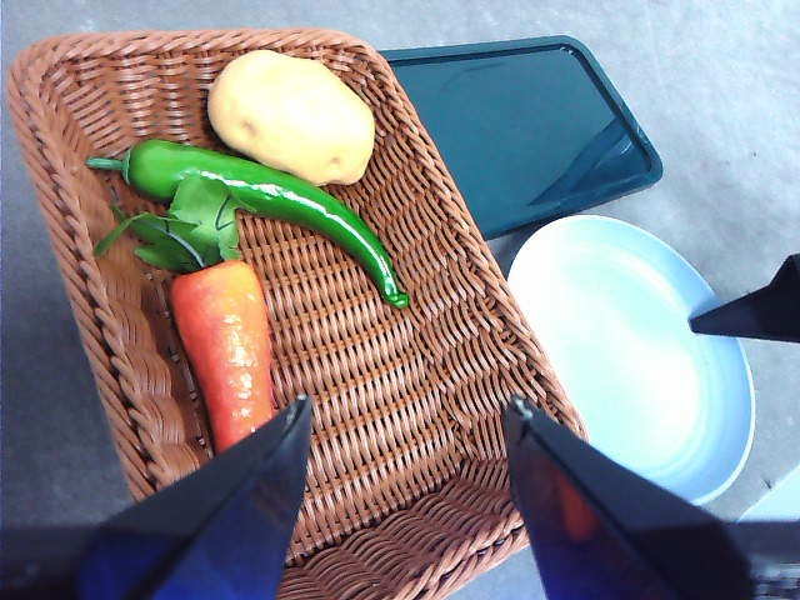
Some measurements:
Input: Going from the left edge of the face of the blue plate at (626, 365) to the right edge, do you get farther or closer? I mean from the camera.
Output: farther
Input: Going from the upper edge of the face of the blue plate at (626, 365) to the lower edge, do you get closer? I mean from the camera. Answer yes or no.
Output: yes
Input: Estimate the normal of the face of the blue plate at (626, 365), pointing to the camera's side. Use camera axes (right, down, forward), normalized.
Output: [0.33, -0.39, -0.86]
